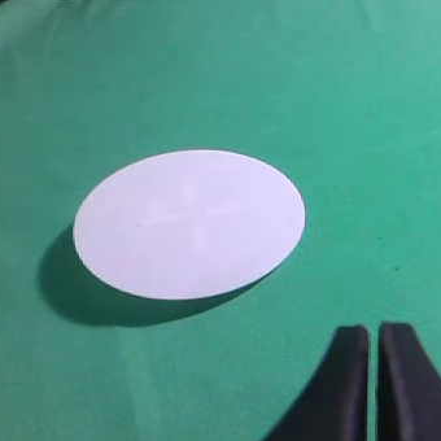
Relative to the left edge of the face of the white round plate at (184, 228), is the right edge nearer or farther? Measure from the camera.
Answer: nearer
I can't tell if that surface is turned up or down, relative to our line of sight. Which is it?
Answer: up
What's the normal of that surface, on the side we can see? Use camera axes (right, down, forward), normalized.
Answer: x=-0.11, y=-0.74, z=-0.66
